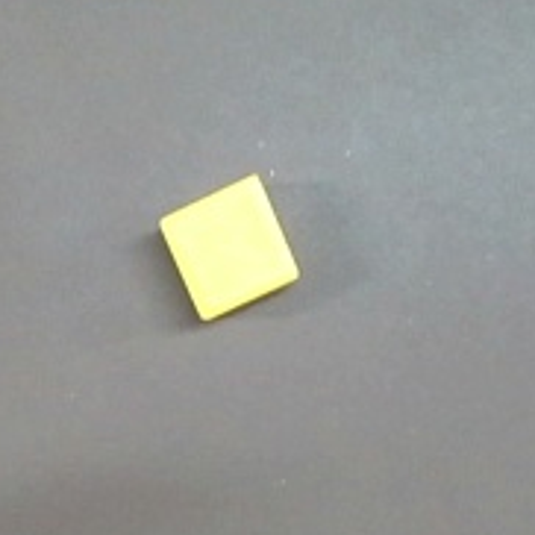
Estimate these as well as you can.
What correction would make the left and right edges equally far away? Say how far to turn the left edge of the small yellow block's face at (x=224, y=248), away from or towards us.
Turn it 6° towards us

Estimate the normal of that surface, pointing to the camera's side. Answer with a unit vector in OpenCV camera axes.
x=-0.07, y=0.04, z=-1.00

